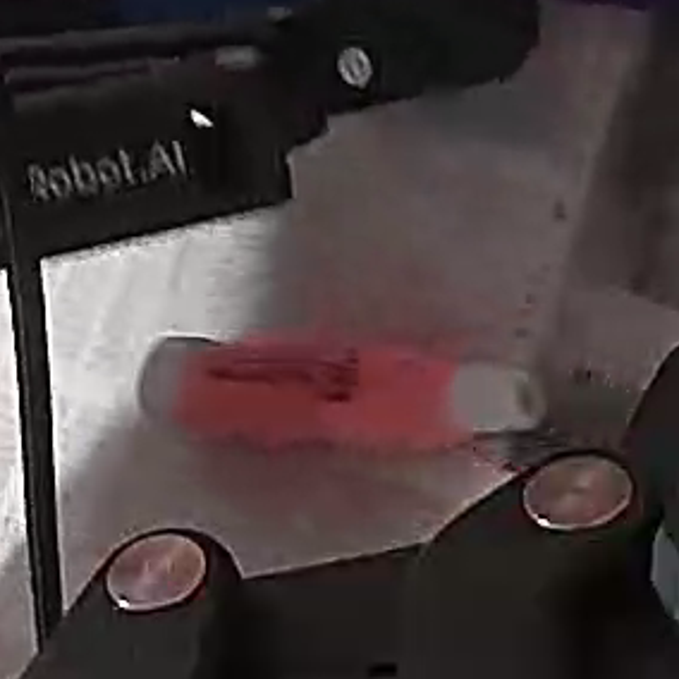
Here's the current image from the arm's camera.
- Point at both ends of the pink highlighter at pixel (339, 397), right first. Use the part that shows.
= (540, 405) and (140, 382)
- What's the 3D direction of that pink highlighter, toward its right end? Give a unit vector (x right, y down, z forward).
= (0.73, -0.01, -0.68)
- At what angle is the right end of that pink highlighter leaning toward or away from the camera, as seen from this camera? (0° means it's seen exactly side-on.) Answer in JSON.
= {"direction": "toward", "degrees": 44}
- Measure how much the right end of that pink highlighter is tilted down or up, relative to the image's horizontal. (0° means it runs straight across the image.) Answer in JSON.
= {"direction": "down", "degrees": 3}
